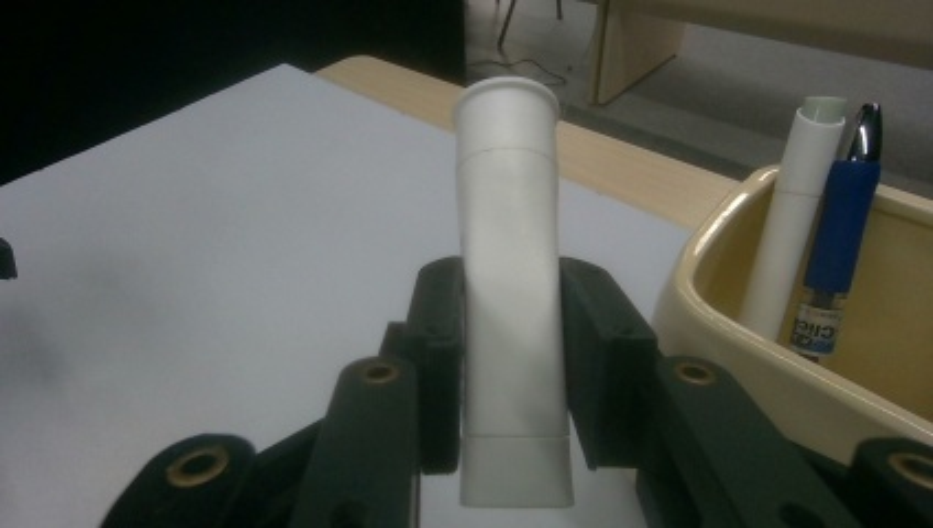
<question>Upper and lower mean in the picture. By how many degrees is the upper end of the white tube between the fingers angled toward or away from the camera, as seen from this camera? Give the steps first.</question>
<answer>Ends: upper x=502, y=77; lower x=516, y=507
Axis, lower to upper (right, down, forward): x=0.00, y=-0.94, z=0.33
Result: Away by 20°</answer>
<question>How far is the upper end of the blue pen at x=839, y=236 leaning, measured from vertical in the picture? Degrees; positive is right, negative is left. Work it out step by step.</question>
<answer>Ends: upper x=874, y=104; lower x=807, y=357
Result: 15</answer>
